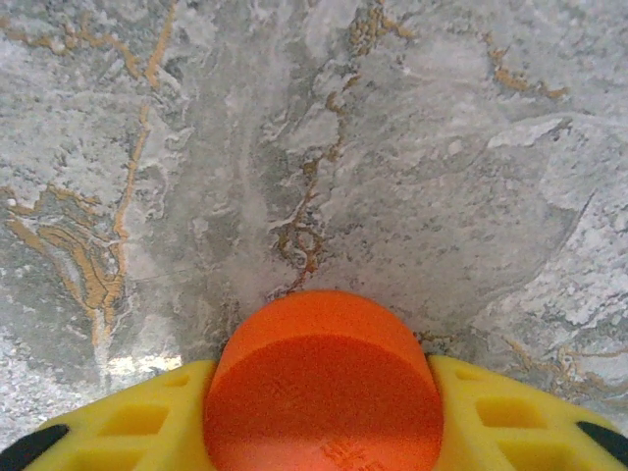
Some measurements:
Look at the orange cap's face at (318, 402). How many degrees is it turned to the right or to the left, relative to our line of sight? 1° left.
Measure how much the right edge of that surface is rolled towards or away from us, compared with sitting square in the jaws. 2° towards.
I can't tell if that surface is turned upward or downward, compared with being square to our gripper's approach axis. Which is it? Up.
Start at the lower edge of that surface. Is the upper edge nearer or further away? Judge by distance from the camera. Nearer.
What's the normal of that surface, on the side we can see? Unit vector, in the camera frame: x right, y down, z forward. [-0.03, 0.21, -0.98]
